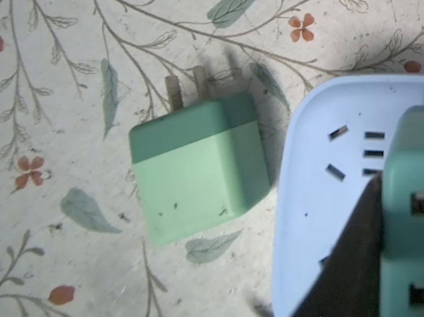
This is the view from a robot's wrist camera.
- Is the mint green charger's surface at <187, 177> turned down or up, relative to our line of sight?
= down
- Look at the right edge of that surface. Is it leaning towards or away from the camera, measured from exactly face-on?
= towards
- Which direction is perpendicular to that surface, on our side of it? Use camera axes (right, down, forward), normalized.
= x=-0.52, y=0.21, z=-0.83
